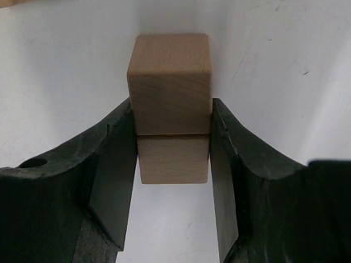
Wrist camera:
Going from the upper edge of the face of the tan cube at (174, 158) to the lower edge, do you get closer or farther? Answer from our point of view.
farther
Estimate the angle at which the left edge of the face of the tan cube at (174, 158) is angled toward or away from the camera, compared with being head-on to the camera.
4 deg away
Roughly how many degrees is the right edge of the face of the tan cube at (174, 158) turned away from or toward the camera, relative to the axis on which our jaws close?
0 deg
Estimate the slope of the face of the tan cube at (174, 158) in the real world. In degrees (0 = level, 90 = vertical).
2 deg
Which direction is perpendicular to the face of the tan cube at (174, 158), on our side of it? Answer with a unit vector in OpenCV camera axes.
[-0.04, 0.70, -0.71]
